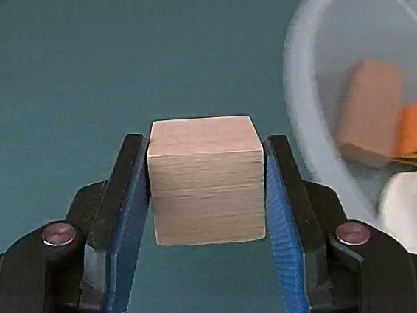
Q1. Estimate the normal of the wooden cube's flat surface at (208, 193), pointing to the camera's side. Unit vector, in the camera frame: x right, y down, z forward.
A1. [0.04, 0.46, -0.89]

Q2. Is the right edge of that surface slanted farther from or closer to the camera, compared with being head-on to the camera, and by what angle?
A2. 3° farther from the camera

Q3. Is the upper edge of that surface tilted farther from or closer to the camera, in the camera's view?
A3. closer to the camera

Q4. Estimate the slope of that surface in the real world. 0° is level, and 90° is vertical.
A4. 54°

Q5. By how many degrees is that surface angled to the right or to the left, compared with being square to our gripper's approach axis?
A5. 2° to the right

